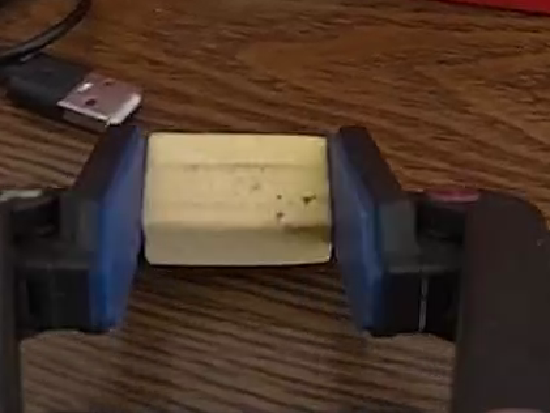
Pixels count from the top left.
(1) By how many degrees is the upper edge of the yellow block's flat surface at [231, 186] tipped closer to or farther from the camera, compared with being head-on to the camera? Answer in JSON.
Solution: {"direction": "farther", "degrees": 36}
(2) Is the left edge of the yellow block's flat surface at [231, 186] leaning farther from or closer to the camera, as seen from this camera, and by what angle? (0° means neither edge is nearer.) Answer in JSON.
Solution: {"direction": "closer", "degrees": 1}
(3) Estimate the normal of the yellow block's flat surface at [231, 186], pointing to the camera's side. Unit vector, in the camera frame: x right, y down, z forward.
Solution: x=0.05, y=-0.56, z=-0.82
